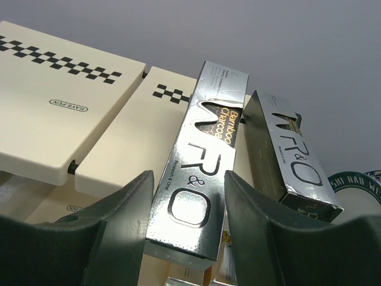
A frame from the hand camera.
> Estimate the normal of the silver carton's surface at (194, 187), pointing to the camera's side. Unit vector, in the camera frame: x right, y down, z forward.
[0.20, -0.62, -0.76]
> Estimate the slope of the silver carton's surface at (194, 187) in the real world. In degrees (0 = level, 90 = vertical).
12°
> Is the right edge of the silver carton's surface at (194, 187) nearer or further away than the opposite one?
Further away
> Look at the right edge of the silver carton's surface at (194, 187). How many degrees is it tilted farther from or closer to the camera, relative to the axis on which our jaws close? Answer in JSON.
{"direction": "farther", "degrees": 12}
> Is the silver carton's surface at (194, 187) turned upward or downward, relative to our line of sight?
Up
